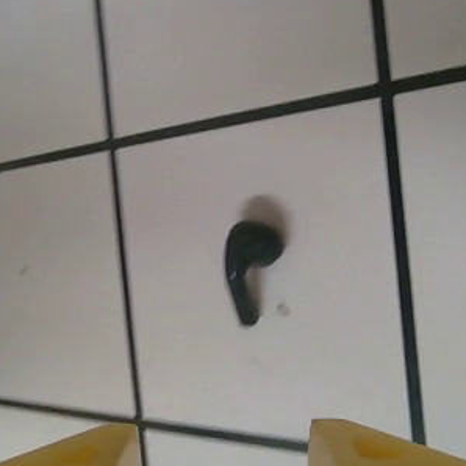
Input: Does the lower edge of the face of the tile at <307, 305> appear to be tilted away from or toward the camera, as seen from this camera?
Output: Away
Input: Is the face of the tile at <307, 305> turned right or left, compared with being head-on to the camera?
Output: Left
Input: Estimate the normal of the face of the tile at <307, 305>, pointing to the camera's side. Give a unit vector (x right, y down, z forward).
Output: x=-0.54, y=0.08, z=-0.84
